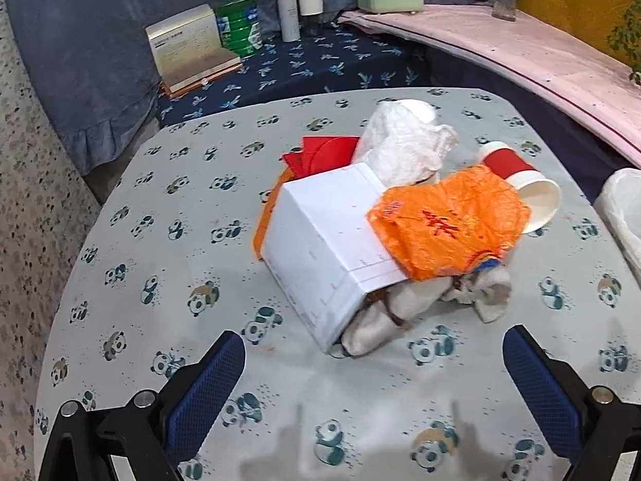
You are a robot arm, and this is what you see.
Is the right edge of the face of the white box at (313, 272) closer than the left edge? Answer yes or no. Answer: Yes.
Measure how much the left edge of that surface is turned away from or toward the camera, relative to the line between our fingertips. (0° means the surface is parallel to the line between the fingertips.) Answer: 43 degrees away.
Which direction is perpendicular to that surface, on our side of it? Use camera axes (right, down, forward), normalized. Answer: x=-0.78, y=0.06, z=-0.62
